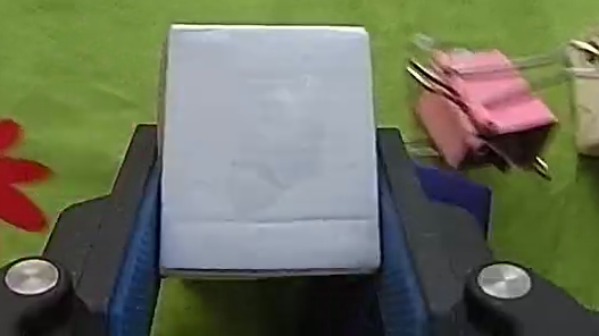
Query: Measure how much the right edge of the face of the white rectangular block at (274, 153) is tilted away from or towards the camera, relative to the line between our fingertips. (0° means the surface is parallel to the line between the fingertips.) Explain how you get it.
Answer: Normal (right, down, forward): x=0.07, y=-0.33, z=-0.94
Line between the fingertips: x=1.00, y=-0.01, z=0.07
Result: 1° away from the camera.
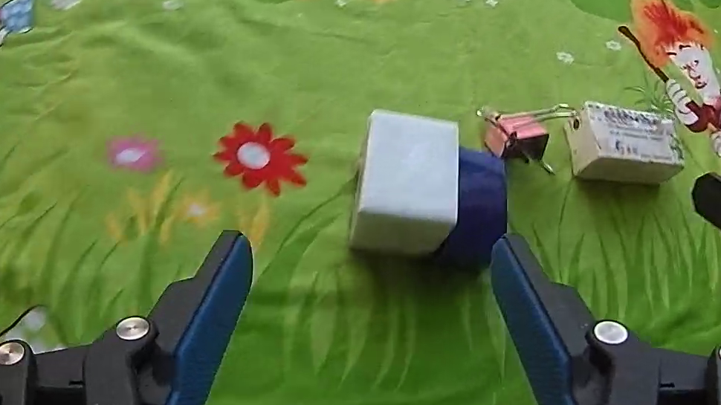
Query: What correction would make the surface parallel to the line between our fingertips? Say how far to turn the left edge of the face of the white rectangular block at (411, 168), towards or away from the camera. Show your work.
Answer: Normal (right, down, forward): x=0.07, y=-0.32, z=-0.94
Line between the fingertips: x=1.00, y=0.01, z=-0.01
Result: Turn it 4° away from the camera.
